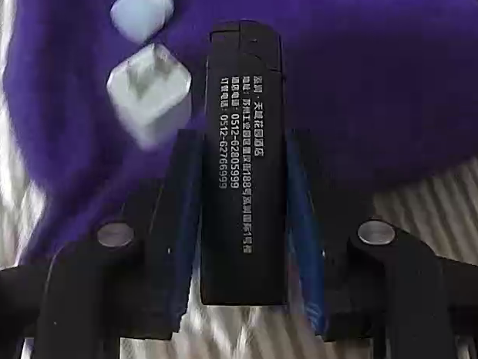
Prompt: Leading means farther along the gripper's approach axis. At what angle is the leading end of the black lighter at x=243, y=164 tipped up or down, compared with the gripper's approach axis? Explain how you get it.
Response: Ends: upper x=242, y=21; lower x=245, y=305
Axis, lower to upper (right, down, forward): (-0.01, -0.98, 0.19)
Fingers: (0.00, -0.56, 0.83)
Result: up by 45°

